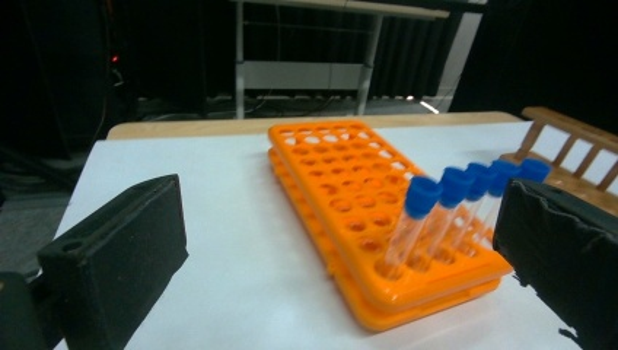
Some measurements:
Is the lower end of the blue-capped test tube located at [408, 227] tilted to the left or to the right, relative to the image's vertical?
left

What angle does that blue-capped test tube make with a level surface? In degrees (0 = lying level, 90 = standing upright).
82°

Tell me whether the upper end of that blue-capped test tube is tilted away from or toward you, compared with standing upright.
toward

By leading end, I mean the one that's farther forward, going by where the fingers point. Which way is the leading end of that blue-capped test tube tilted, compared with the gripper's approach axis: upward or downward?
down

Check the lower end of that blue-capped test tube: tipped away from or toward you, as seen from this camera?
away

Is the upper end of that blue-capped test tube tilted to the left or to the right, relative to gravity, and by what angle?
right by 2°

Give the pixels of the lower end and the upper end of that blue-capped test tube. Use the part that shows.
[386, 277] and [429, 178]

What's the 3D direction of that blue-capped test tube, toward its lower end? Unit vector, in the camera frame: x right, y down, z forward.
[-0.08, 0.76, 0.65]

